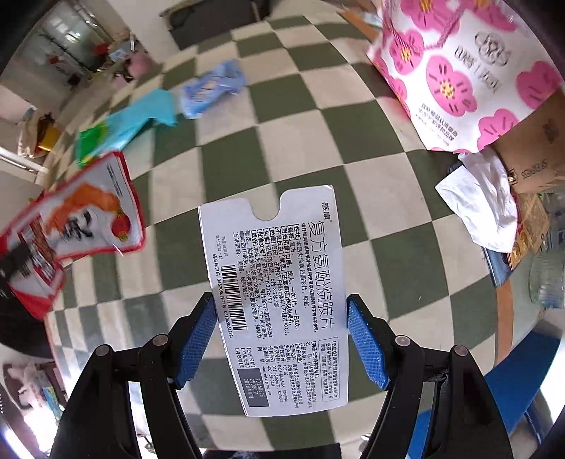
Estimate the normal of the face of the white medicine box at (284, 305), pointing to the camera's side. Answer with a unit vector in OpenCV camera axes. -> x=0.01, y=-0.03, z=-1.00
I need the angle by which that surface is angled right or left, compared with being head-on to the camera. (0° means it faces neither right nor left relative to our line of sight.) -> right by 1°
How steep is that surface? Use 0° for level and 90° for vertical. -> 12°
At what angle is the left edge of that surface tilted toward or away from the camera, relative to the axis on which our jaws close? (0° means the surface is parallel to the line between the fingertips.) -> 0°
